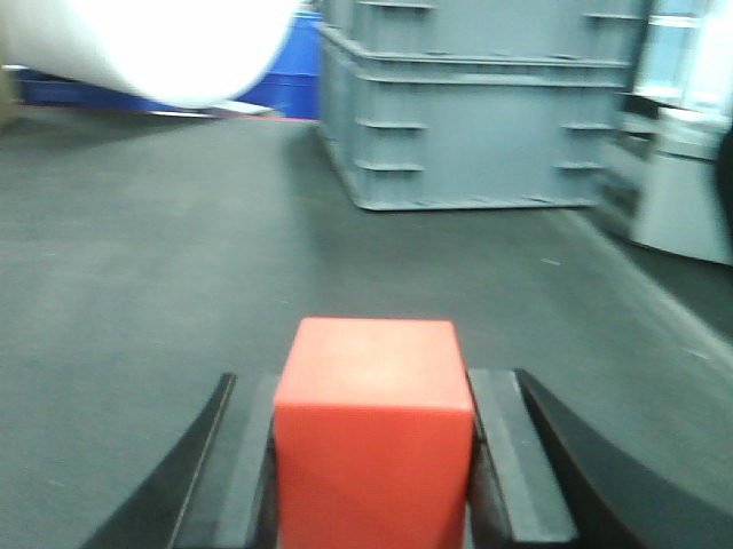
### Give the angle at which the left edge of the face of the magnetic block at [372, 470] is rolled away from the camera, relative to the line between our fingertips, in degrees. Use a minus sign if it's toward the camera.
3

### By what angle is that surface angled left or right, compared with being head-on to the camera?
left by 3°

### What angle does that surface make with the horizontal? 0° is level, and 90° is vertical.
83°

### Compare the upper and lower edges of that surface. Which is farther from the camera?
the lower edge

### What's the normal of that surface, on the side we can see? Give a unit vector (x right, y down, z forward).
x=-0.05, y=0.36, z=-0.93

